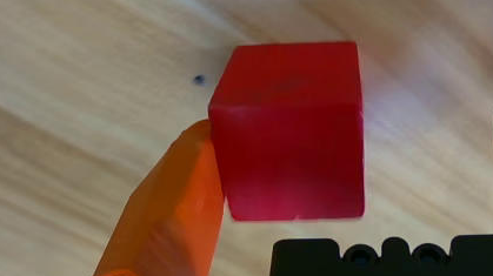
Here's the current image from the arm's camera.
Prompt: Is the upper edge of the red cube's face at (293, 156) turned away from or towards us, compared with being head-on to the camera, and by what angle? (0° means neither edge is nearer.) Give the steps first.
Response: Normal (right, down, forward): x=-0.19, y=0.54, z=-0.82
Result: 35 deg towards

